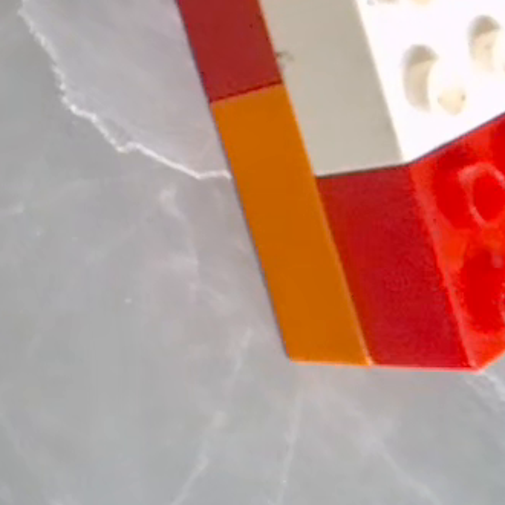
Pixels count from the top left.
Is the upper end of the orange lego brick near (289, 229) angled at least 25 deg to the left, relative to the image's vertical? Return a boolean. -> False
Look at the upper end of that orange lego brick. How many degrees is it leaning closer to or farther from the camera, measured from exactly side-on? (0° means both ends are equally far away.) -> 12 deg closer.
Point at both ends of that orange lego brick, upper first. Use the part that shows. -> (249, 89) and (329, 374)
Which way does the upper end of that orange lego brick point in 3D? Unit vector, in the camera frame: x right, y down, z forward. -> x=-0.27, y=-0.94, z=-0.22
